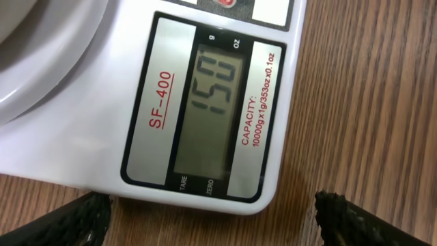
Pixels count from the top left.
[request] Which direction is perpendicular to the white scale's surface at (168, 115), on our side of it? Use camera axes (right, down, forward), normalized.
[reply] [0.11, -0.04, -0.99]
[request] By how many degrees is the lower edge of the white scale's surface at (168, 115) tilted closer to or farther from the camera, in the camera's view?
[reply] Closer to the camera by 5 degrees
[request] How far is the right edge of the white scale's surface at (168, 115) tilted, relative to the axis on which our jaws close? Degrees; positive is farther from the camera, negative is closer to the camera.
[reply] 6
